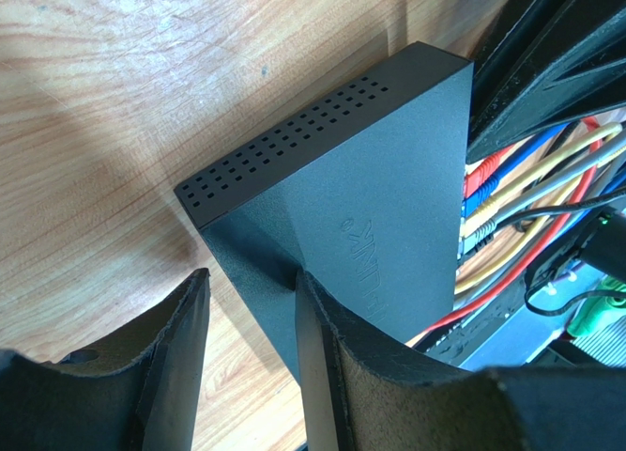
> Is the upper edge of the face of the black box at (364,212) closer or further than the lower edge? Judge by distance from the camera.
Closer.
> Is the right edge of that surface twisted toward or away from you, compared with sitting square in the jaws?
Away from me.
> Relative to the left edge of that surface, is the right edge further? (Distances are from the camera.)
Yes.
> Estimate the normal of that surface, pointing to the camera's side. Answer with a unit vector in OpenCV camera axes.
(0.51, 0.56, -0.66)
